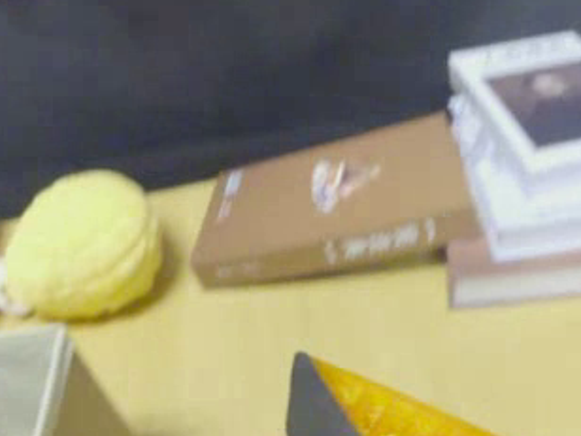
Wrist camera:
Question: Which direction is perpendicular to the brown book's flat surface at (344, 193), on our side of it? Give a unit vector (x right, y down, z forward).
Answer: x=-0.33, y=-0.76, z=-0.56

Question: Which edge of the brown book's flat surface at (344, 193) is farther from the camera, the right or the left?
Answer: the left edge

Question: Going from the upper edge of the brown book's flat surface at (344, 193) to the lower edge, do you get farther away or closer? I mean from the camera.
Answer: closer

